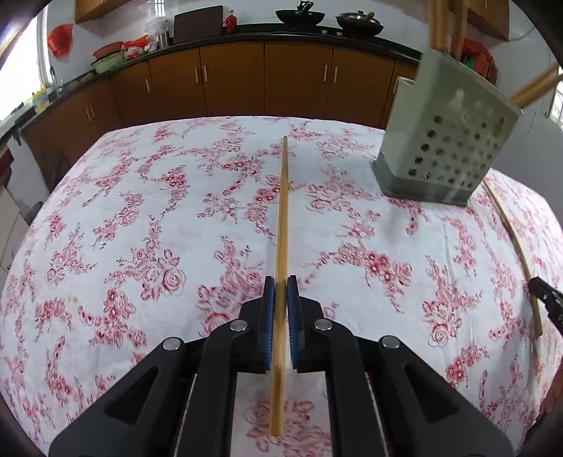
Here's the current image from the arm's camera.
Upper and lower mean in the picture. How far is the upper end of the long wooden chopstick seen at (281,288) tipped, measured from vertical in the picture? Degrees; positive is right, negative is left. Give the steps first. Ends: upper (285,135); lower (276,436)
Result: 2
